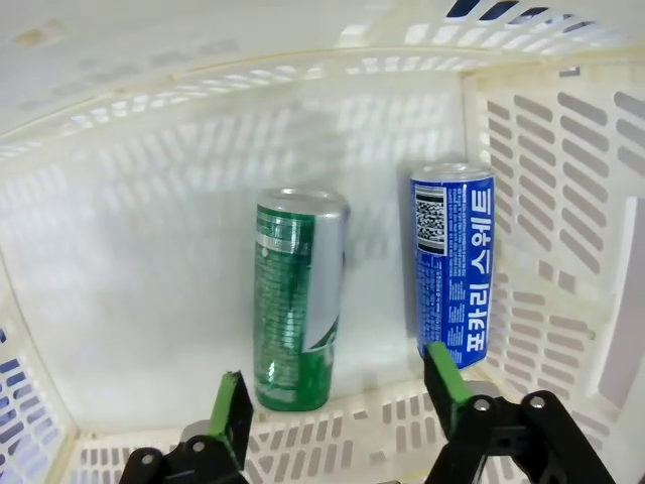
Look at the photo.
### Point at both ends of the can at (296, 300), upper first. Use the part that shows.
(305, 189) and (289, 411)

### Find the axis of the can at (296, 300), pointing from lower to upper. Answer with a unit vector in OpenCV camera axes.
(0.09, -0.95, -0.31)

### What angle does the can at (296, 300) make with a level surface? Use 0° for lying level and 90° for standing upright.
2 degrees.

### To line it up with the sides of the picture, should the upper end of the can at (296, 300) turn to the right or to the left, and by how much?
Turn it left by 4 degrees.

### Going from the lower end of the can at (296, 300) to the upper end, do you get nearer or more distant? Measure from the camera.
Nearer.

